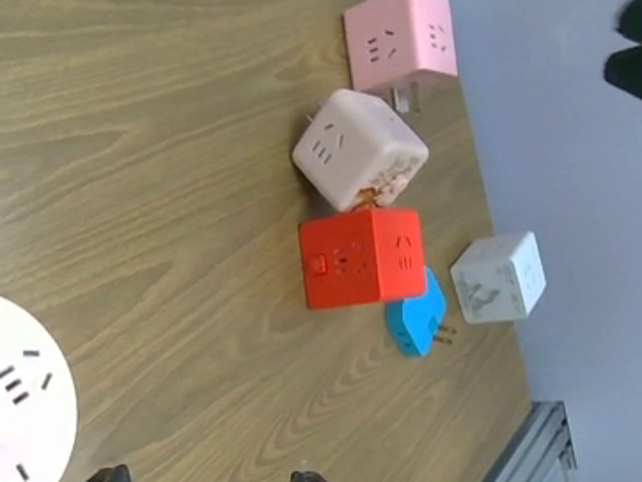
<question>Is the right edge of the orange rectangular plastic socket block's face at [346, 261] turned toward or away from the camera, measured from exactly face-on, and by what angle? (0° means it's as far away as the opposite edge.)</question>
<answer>35 degrees toward</answer>
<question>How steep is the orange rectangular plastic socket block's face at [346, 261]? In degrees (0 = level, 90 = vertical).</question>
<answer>89 degrees</answer>
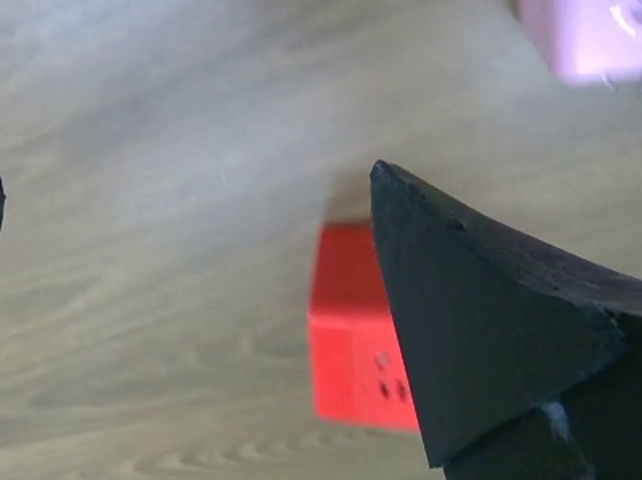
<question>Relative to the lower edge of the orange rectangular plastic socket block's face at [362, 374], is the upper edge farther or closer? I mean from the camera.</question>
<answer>closer</answer>
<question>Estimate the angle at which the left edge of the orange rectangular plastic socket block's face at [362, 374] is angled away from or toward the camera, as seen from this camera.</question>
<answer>4 degrees away</answer>
